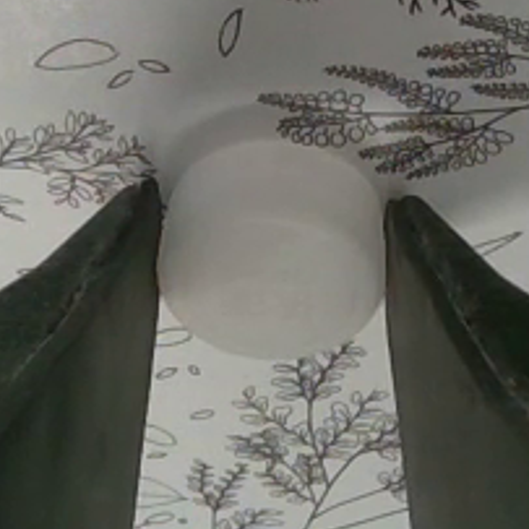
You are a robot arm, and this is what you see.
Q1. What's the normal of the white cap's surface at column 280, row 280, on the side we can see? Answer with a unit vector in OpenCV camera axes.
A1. x=0.05, y=0.61, z=-0.79

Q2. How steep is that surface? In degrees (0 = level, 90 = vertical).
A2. 12°.

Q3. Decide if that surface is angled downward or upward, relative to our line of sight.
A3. Down.

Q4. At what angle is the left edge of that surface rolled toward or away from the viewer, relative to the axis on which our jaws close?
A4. Toward by 4°.

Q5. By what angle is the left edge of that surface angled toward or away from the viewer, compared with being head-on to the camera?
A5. Toward by 5°.

